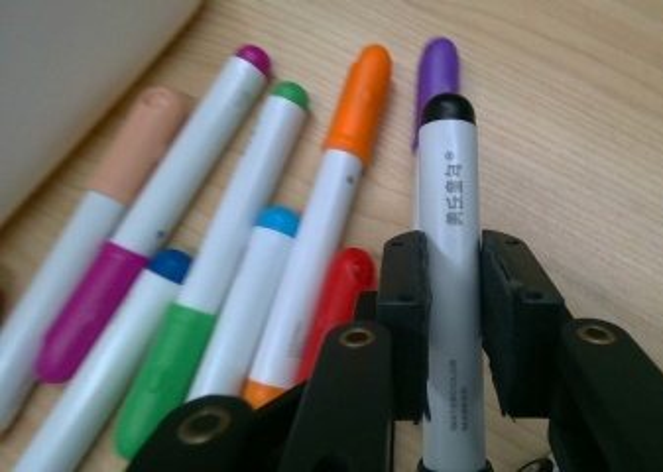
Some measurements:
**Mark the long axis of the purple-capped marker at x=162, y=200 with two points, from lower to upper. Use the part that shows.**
x=42, y=379 and x=263, y=51

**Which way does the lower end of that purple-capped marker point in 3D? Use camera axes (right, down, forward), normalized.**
x=-0.46, y=0.87, z=-0.17

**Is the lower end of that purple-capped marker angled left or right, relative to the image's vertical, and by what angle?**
34 degrees left

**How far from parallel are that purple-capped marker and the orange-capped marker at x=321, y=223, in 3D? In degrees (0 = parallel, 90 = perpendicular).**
10 degrees

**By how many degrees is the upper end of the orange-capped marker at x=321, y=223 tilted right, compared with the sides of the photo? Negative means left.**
18

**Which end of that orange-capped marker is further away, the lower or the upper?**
Upper

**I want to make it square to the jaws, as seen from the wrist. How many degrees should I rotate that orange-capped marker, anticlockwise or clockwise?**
Turn it 17 degrees anticlockwise

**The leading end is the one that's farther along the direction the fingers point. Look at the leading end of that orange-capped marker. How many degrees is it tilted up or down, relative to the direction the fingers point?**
59 degrees up

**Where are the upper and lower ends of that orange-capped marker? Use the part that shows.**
x=381, y=46 and x=261, y=407

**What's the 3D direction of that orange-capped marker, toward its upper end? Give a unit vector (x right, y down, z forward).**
x=0.30, y=-0.94, z=0.17

